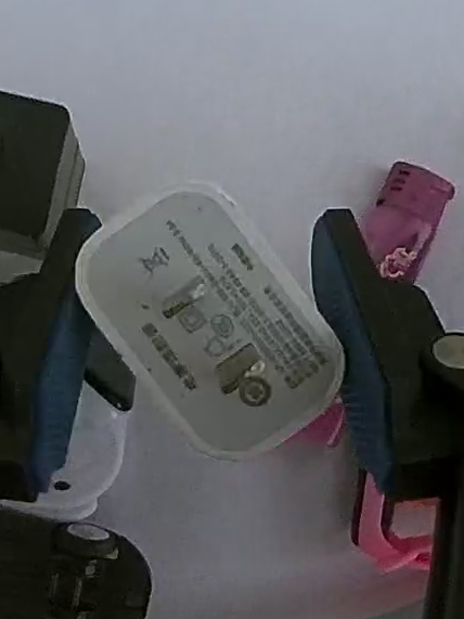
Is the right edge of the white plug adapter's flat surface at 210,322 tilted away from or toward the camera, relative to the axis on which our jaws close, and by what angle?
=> 4° away.
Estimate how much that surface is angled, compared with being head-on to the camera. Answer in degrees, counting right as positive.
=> 6
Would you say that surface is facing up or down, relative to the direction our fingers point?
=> Up.
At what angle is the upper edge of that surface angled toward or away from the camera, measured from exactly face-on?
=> 7° toward.
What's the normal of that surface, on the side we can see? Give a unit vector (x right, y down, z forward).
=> [0.13, 0.09, -0.99]
